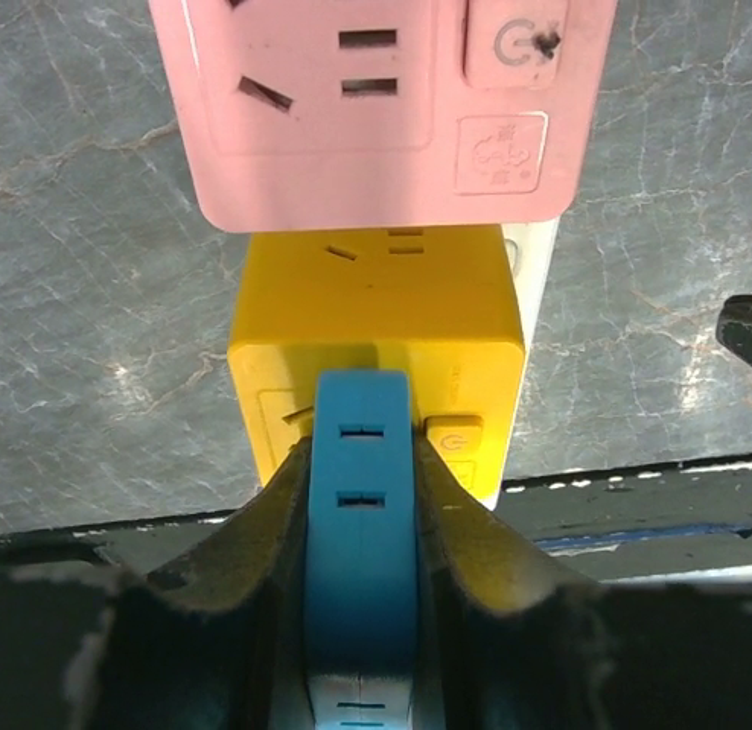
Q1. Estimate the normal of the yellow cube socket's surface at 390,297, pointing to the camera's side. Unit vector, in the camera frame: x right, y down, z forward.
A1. (0.00, -0.55, -0.83)

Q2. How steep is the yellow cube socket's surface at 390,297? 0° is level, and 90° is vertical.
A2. 80°

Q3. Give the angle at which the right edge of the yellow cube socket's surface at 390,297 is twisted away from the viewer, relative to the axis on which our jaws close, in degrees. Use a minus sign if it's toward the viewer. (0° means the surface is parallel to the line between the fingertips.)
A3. 0

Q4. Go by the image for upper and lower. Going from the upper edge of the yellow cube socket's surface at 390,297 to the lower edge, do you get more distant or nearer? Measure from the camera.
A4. nearer

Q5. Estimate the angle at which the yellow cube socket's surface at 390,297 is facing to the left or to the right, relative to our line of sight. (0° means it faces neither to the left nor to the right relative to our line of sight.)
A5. 1° right

